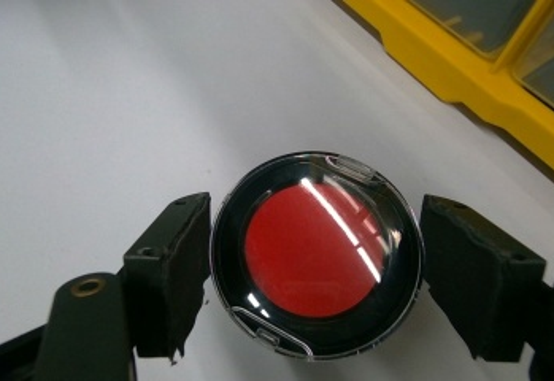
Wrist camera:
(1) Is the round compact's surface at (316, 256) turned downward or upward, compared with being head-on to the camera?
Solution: upward
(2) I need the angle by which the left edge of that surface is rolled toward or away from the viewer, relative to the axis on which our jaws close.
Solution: away from the viewer by 2°
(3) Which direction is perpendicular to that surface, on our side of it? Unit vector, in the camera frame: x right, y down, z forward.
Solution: x=-0.04, y=-0.38, z=-0.92
